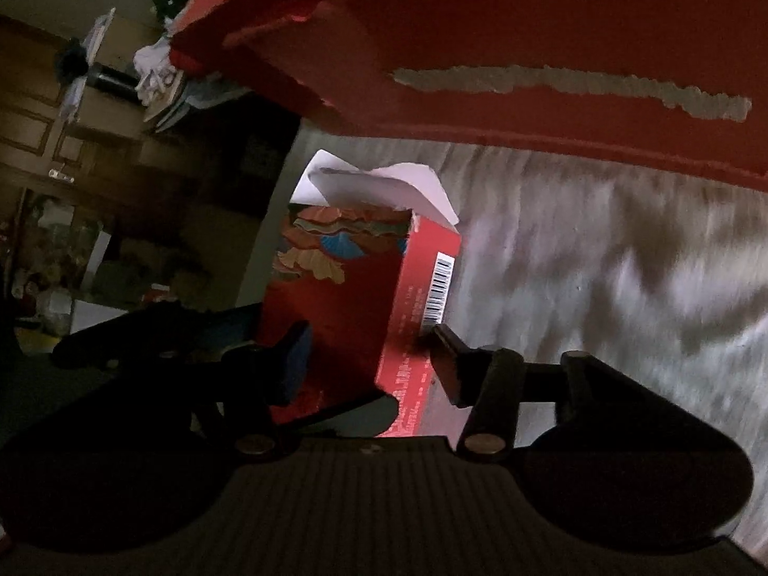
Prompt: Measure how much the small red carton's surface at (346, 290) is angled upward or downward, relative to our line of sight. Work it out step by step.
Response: Normal (right, down, forward): x=-0.62, y=-0.12, z=-0.78
Result: Up by 10 deg

